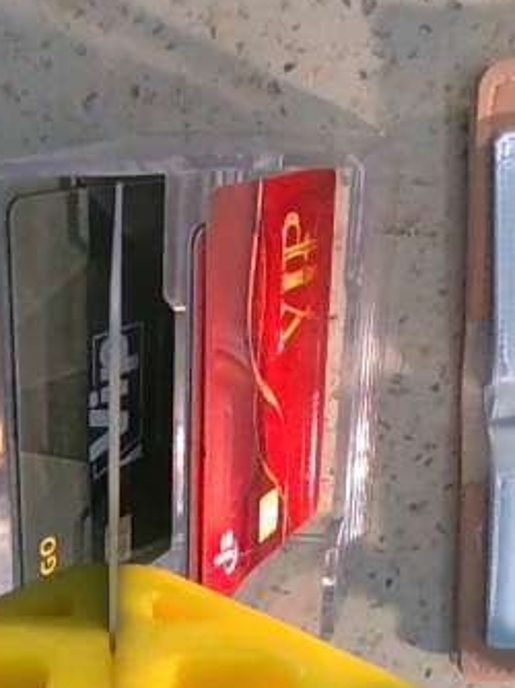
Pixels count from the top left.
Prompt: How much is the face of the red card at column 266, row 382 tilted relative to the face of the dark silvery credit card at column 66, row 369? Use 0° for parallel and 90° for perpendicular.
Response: 10°.

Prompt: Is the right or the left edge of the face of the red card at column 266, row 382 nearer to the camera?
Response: The left edge.

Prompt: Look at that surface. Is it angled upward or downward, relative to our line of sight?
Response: Downward.

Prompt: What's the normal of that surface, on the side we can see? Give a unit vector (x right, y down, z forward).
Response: [0.87, 0.17, -0.46]

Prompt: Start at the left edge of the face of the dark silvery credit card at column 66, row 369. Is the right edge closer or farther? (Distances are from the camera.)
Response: Farther.

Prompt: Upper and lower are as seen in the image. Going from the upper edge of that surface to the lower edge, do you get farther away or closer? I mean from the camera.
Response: Farther away.

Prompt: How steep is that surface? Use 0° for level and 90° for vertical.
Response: 46°.

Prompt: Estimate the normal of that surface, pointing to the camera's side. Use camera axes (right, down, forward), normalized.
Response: [0.78, 0.24, -0.58]

